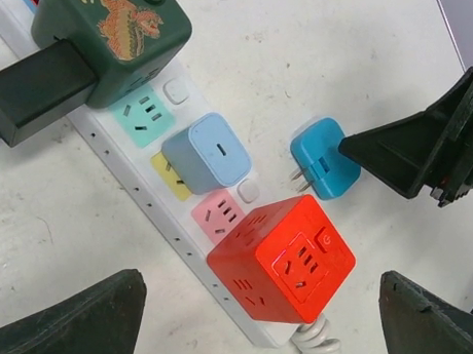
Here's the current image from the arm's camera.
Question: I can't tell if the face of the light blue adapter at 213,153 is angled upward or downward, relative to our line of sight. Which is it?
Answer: Upward

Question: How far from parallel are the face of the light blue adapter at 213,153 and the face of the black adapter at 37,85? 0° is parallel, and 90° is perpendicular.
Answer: 6°

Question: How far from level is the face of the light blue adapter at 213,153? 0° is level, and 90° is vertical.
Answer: 6°

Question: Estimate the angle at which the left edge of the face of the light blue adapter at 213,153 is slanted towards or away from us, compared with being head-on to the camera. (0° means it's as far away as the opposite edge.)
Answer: Towards us by 28°

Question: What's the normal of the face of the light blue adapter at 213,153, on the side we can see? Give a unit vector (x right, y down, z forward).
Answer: [0.50, -0.15, -0.86]

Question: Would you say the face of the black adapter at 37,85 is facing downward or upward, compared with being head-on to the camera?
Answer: Upward

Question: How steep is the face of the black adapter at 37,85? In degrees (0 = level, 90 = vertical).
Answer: 4°

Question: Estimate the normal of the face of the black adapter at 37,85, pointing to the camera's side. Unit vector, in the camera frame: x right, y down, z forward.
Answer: [0.48, -0.24, -0.85]

